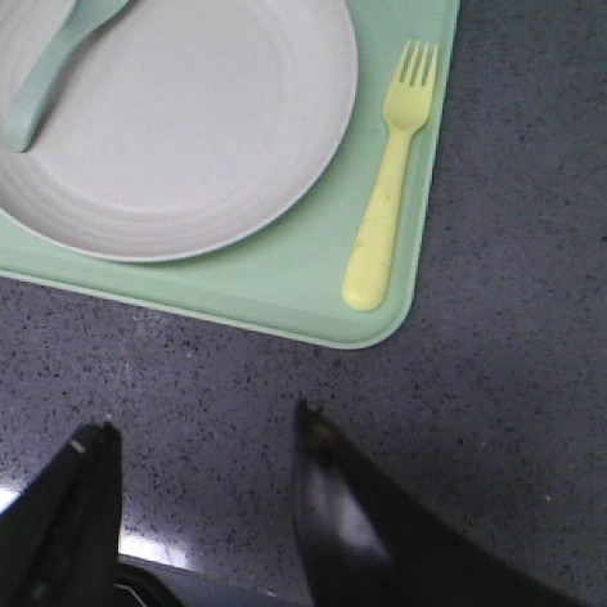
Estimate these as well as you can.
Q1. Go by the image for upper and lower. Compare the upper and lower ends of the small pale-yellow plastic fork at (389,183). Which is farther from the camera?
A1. The upper end.

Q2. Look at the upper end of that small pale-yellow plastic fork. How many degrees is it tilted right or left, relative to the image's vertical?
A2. Right by 14 deg.

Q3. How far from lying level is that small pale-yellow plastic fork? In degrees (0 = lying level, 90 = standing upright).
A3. 1 deg.

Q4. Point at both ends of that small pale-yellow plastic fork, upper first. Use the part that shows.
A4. (425,42) and (358,310)

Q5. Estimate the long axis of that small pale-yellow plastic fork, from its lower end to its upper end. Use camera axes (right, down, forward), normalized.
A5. (0.25, -0.93, 0.26)

